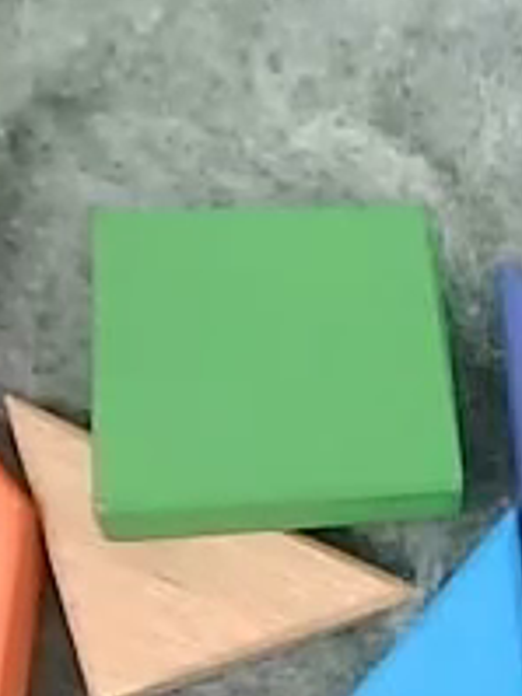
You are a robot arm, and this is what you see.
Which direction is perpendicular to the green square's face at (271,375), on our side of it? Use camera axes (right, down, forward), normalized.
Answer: (-0.10, -0.41, -0.91)
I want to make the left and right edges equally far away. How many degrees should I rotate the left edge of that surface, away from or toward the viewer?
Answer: turn it 6 degrees toward the viewer
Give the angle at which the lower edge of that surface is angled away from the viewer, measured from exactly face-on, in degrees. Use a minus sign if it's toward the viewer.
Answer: -23
